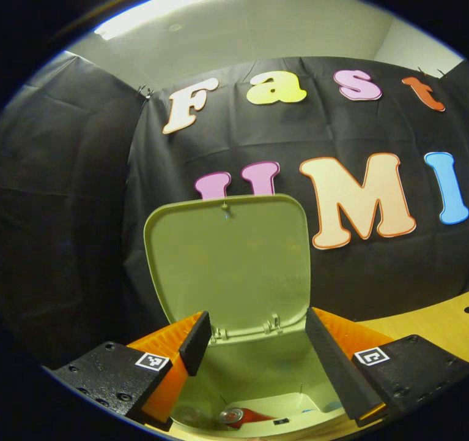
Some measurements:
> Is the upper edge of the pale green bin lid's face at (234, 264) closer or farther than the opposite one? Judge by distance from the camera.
closer
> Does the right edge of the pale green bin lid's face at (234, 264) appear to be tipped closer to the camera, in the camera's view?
no
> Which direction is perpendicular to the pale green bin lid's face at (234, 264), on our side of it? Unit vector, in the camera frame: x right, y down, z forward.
(0.14, 0.09, -0.99)
